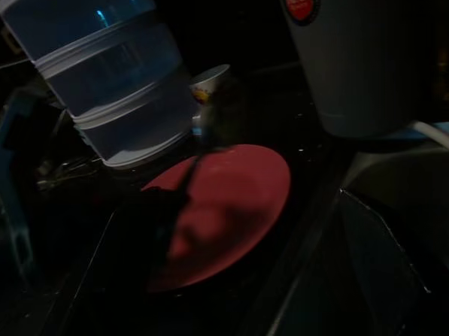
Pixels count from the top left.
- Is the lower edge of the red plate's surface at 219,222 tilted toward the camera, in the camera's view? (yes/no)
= yes
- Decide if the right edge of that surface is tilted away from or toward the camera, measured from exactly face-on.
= toward the camera
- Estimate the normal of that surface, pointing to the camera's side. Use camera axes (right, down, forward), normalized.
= x=-0.40, y=-0.79, z=-0.47
